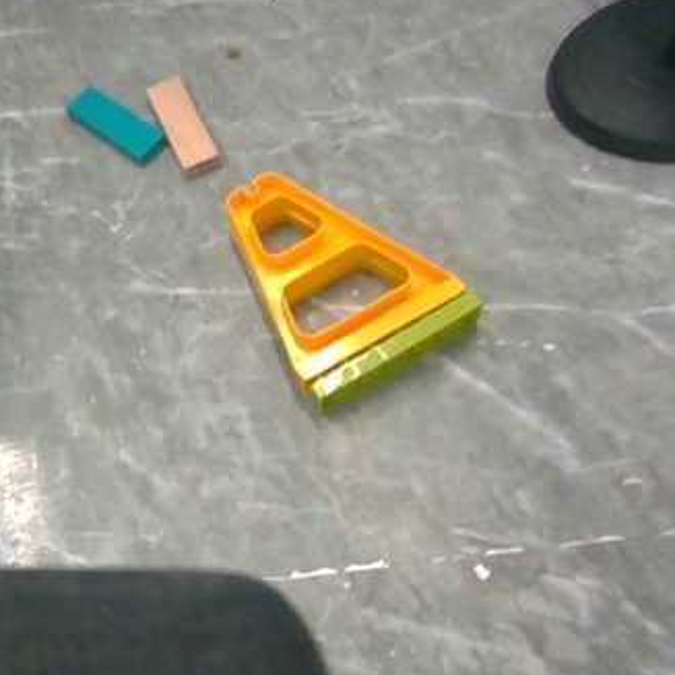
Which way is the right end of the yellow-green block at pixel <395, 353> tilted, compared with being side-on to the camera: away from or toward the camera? Away.
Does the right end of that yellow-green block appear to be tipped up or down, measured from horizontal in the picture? Up.
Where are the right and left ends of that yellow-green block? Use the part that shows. <482, 301> and <314, 401>
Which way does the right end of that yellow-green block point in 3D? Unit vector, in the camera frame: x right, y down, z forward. [0.81, -0.56, 0.18]
